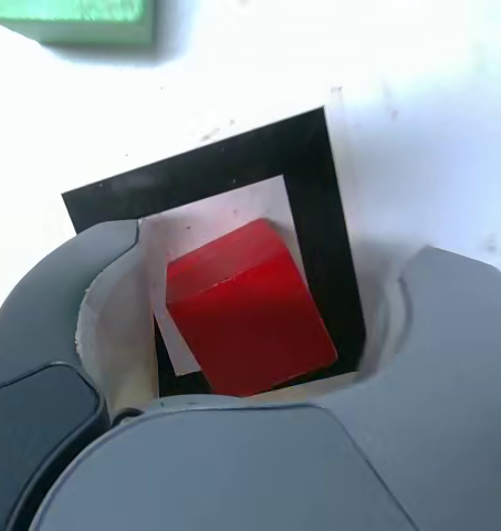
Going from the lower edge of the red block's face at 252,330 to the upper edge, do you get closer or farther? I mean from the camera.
Closer.

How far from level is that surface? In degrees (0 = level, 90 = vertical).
1°.

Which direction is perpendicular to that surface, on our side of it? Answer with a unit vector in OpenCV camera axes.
[0.15, 0.32, -0.93]

